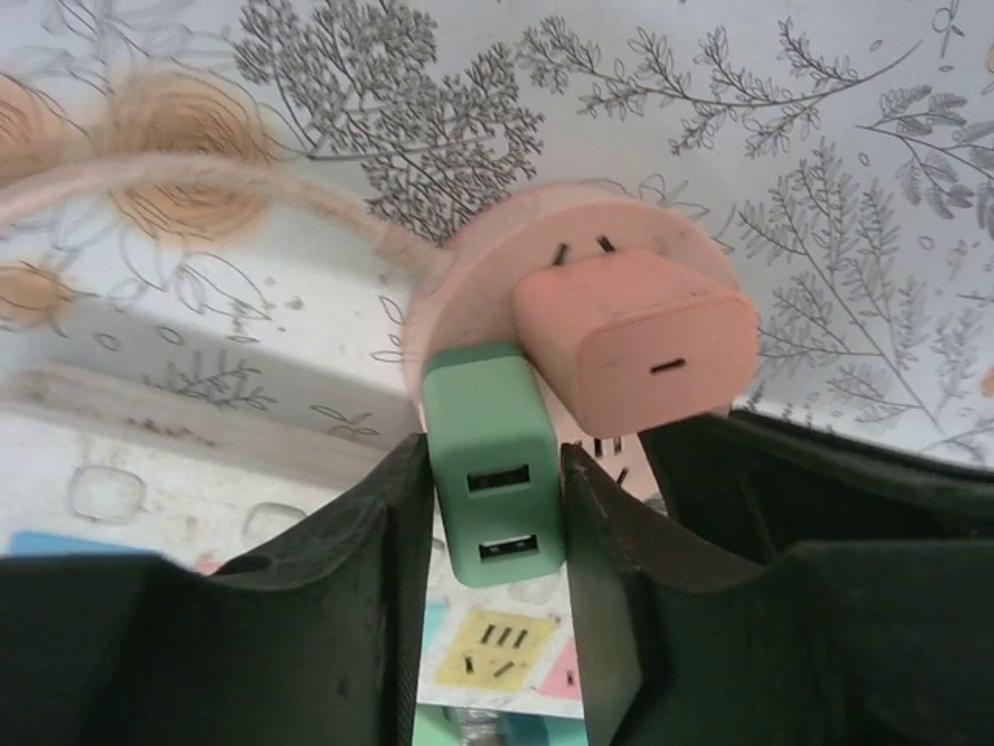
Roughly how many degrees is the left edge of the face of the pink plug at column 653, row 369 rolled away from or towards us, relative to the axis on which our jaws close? 14 deg towards us
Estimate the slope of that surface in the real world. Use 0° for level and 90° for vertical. 2 deg
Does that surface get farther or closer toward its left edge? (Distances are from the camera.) closer
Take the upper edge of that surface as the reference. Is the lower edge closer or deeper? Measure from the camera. deeper
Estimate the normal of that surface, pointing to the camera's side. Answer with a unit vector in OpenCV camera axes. [0.23, 0.39, -0.89]
